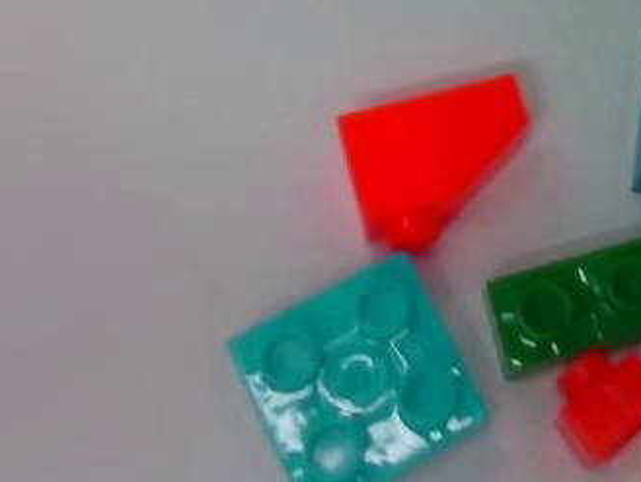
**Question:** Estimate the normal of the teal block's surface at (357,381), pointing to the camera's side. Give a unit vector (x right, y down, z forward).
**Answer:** [-0.07, -0.21, -0.98]

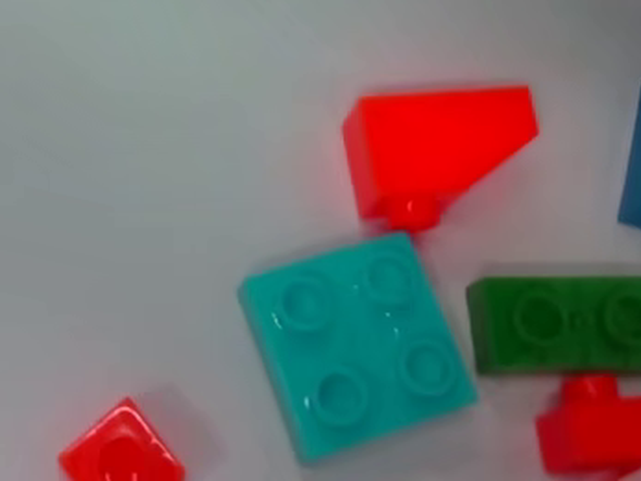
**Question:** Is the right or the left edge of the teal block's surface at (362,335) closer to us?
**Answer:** Left.

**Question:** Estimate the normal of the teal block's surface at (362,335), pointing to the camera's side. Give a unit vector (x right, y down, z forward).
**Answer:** [0.20, -0.22, -0.95]

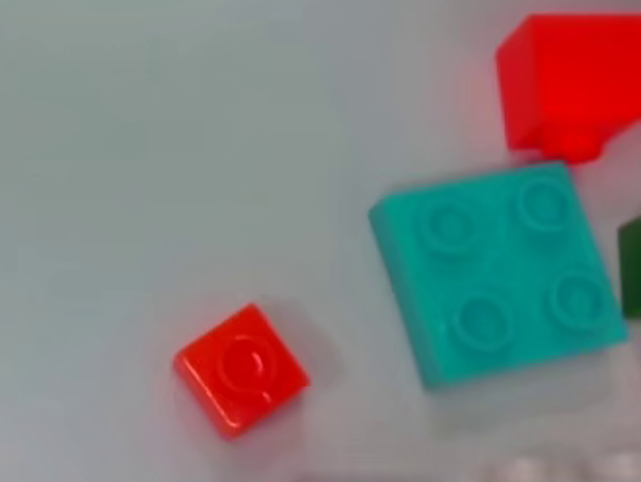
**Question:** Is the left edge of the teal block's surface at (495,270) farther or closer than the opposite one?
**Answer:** Closer.

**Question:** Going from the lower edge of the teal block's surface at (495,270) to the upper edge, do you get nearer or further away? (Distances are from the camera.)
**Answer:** Further away.

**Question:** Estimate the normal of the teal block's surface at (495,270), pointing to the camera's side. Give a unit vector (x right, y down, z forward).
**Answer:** [0.22, -0.21, -0.95]

